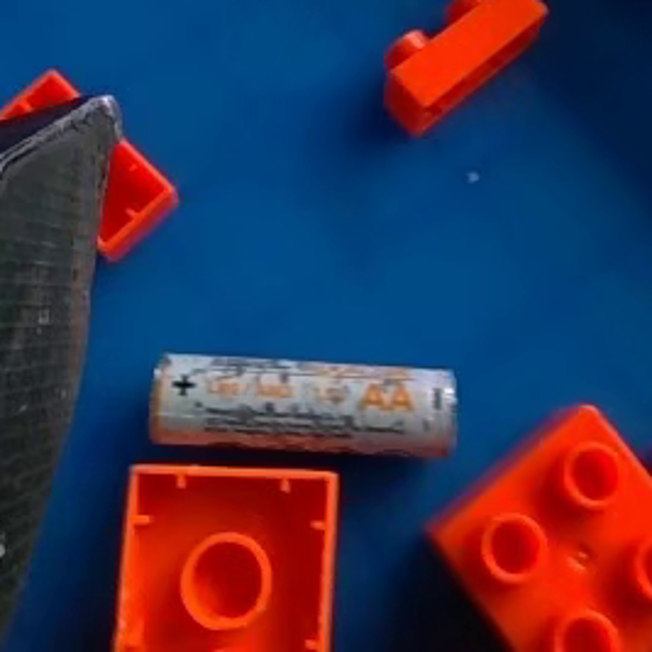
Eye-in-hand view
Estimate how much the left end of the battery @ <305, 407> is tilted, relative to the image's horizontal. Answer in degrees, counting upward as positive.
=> 3
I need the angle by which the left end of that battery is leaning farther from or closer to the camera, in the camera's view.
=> 5 deg closer
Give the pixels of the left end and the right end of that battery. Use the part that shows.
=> <152, 399> and <456, 416>
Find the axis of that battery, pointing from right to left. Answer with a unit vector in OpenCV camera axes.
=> (-0.99, -0.07, -0.11)
